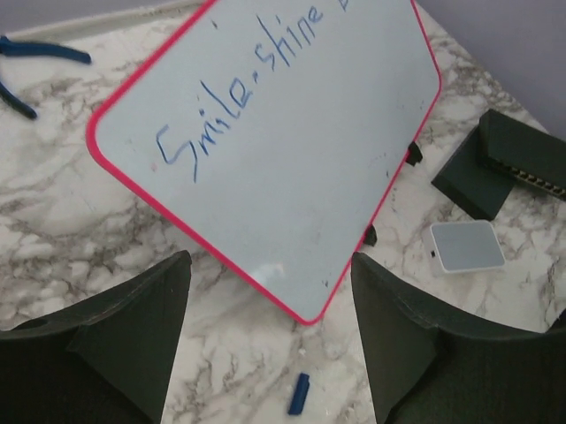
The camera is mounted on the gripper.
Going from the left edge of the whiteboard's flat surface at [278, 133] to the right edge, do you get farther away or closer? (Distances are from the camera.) Farther away.
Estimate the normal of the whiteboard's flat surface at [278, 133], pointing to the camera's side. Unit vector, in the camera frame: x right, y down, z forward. x=0.64, y=0.09, z=-0.76
